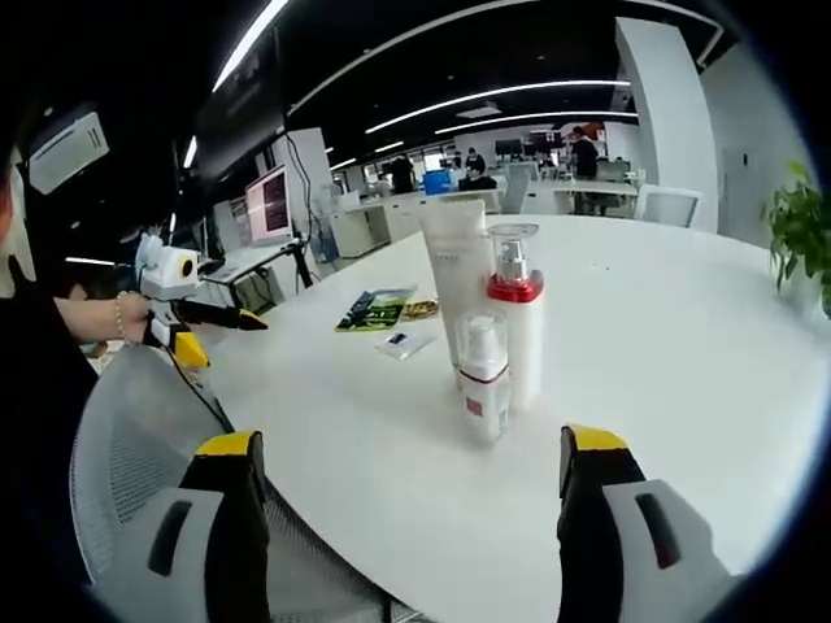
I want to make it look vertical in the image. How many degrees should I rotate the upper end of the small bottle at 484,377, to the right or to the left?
turn it 4 deg to the right
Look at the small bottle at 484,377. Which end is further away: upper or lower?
the lower end
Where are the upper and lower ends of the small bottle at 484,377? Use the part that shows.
478,311 and 487,443
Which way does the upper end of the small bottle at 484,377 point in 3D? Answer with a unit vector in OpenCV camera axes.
x=-0.18, y=-0.92, z=-0.34
